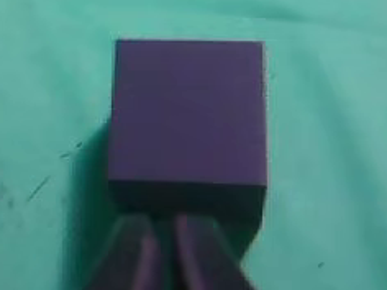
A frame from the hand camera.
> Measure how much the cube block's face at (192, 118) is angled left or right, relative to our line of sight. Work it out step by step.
Normal (right, down, forward): (-0.04, -0.36, -0.93)
Result: left by 2°
